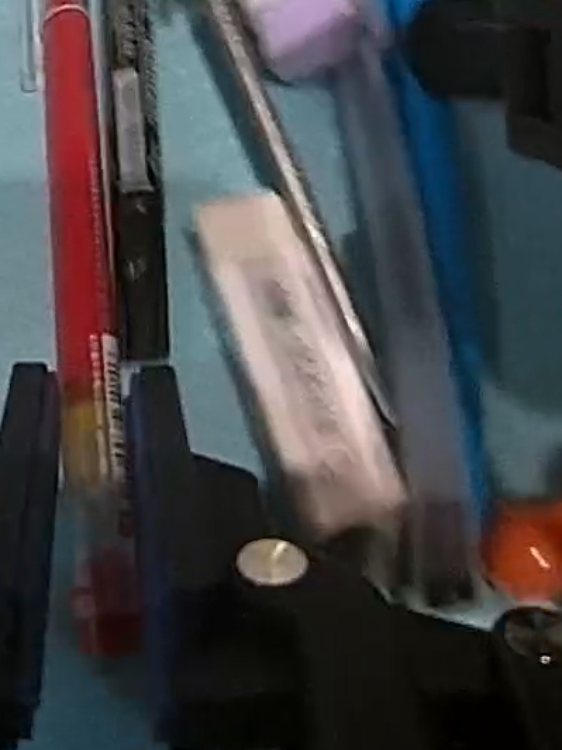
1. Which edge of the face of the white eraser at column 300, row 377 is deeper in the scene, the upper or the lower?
Upper
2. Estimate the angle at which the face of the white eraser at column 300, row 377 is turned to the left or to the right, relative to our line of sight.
Right by 12°
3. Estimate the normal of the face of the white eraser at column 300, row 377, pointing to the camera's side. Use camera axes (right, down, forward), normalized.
[0.17, -0.37, -0.91]
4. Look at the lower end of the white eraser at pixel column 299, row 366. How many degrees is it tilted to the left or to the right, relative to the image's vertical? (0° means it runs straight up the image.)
Right by 21°
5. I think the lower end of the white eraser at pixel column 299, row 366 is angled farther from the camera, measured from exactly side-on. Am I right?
No
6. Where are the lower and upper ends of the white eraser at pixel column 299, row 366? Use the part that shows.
column 363, row 539 and column 230, row 193
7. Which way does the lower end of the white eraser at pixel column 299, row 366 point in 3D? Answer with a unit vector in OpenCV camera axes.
[0.34, 0.89, -0.29]
